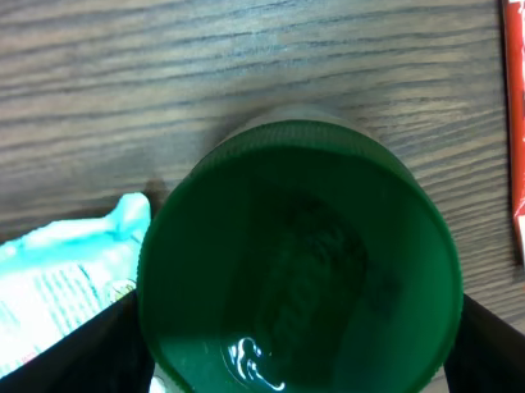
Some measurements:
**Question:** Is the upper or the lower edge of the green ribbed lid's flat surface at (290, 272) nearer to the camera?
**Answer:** Upper.

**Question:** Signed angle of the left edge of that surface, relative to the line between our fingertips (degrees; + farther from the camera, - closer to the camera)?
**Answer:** -1

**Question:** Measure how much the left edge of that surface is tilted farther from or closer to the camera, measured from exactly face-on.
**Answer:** Farther by 1 degree.

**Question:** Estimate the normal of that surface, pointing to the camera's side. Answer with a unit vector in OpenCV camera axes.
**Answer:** (-0.08, 0.19, -0.98)

